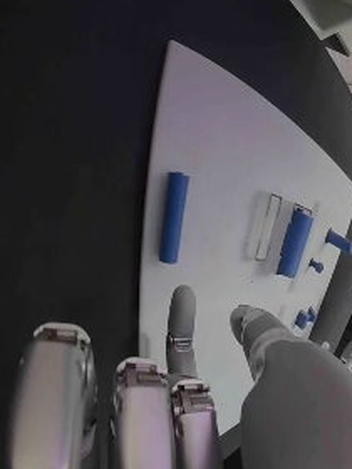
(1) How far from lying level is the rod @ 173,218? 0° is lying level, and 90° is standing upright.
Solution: 2°
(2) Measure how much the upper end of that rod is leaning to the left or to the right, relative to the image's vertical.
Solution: To the right by 7°
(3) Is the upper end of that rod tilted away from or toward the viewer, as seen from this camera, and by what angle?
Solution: Toward the viewer by 8°
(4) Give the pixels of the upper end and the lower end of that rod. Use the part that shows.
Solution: 179,172 and 168,264
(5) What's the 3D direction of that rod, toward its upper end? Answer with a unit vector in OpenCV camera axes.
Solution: x=0.14, y=-0.97, z=-0.18
